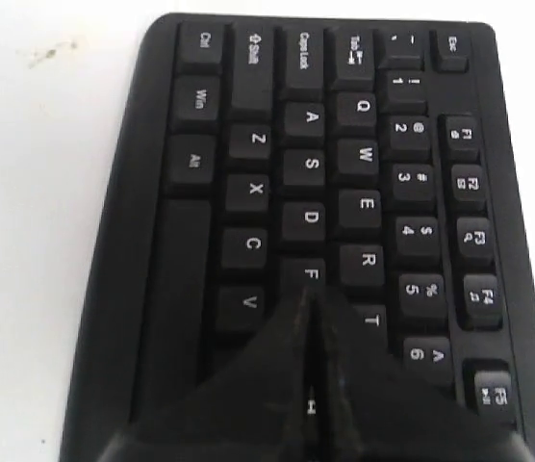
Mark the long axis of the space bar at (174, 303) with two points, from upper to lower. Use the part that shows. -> (184, 198) and (163, 418)
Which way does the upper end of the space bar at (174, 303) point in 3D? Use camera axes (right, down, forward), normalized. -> x=0.02, y=-0.95, z=0.30
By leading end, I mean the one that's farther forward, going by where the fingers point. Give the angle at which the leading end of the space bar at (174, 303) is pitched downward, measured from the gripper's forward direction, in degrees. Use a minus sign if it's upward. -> -50
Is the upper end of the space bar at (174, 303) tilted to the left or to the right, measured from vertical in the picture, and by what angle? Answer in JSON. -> {"direction": "right", "degrees": 5}
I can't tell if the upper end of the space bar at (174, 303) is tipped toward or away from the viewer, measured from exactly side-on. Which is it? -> Away.
